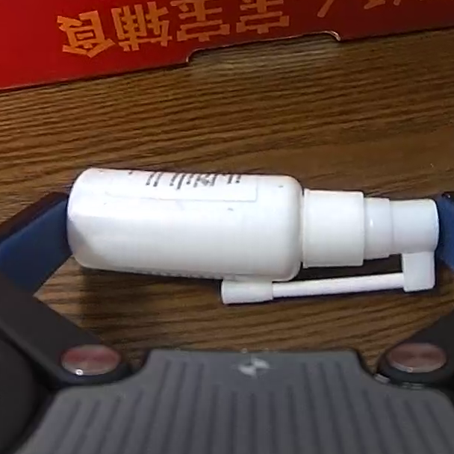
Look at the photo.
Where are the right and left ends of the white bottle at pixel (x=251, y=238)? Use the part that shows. (x=436, y=253) and (x=67, y=209)
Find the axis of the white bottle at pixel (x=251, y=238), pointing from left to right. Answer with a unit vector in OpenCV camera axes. (0.99, 0.13, 0.00)
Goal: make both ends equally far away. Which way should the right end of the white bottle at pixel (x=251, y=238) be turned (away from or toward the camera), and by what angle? turn it toward the camera by 3°
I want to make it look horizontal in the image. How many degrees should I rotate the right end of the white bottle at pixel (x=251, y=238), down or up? turn it up by 7°
